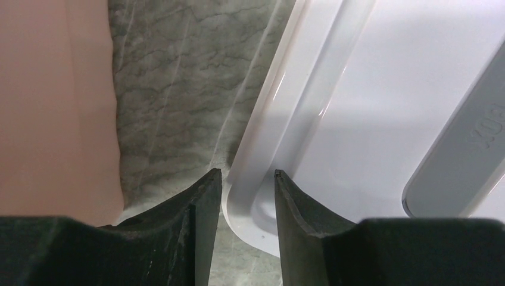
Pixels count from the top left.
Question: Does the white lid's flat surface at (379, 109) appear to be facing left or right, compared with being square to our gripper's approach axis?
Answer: left

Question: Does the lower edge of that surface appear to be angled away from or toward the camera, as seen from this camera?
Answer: away from the camera

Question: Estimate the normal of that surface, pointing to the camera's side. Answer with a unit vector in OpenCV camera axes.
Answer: x=-0.14, y=0.28, z=-0.95

